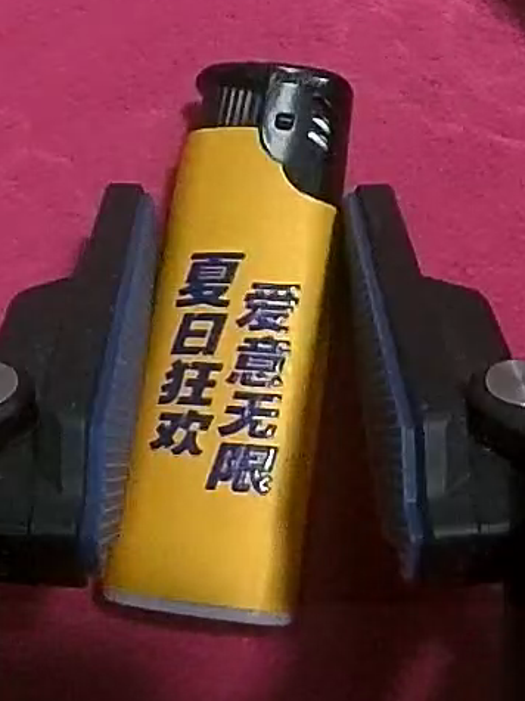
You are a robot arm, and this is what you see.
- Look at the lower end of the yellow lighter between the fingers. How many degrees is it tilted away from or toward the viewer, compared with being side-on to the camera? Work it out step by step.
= Ends: lower column 199, row 619; upper column 278, row 63
Axis, upper to lower (right, down, forward): [-0.12, 0.97, -0.23]
Result: Toward by 15 deg.
